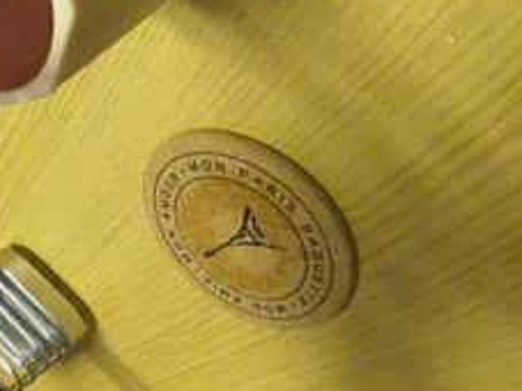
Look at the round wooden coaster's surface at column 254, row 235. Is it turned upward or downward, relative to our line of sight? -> downward
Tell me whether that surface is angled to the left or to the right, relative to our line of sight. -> to the left
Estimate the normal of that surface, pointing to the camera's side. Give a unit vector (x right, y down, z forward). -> (-0.54, 0.53, -0.65)
